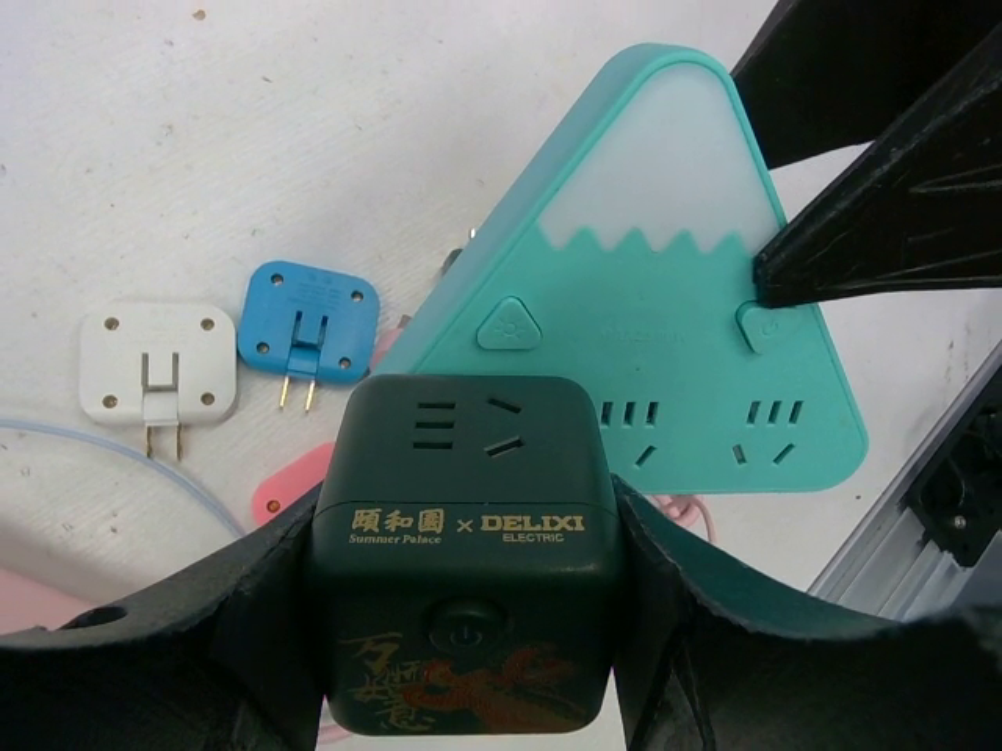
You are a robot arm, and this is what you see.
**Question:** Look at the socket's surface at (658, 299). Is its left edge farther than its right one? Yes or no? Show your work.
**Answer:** Normal (right, down, forward): [0.15, 0.42, -0.89]
Result: No.

